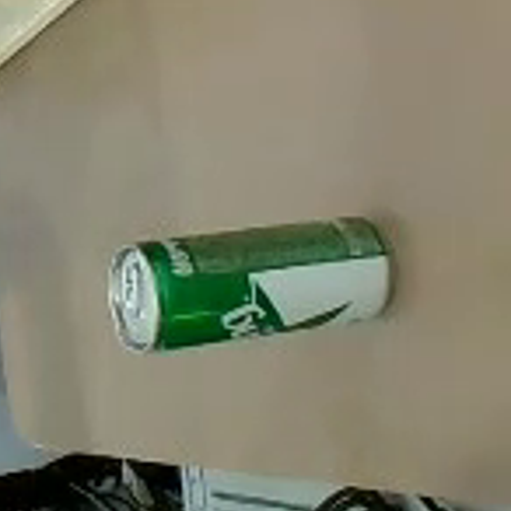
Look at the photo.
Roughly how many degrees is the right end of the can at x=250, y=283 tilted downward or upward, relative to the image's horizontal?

5° up.

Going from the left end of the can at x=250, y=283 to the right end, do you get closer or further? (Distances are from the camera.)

Further.

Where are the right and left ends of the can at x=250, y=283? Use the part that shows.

x=391, y=271 and x=109, y=296

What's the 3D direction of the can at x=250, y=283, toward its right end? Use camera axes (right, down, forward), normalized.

x=0.89, y=-0.07, z=0.45

